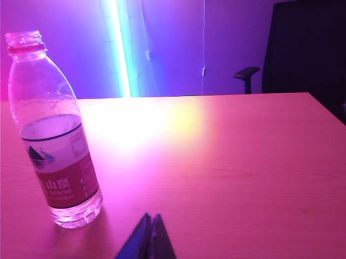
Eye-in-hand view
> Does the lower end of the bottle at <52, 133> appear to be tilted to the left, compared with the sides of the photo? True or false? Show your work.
Ends: lower <84, 225>; upper <18, 32>
Result: false
